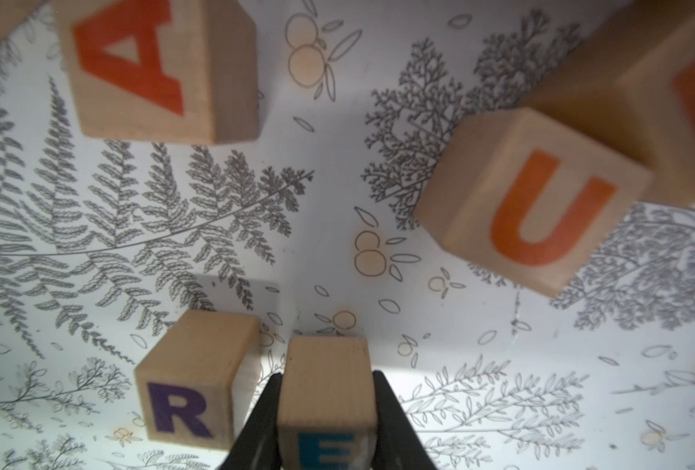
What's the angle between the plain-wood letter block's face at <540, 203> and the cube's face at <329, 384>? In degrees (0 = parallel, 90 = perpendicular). 81 degrees
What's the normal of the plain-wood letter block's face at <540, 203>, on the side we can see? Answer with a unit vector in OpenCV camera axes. [0.01, 0.34, -0.94]
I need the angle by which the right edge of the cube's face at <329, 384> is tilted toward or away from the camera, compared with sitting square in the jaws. 2 degrees away
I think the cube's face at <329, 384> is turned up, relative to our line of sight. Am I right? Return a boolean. true
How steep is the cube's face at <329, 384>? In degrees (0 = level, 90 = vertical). 81 degrees
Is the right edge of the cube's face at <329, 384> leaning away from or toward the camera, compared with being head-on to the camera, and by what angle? 4 degrees away
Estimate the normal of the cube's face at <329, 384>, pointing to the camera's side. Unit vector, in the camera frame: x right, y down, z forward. [0.09, -0.87, -0.49]
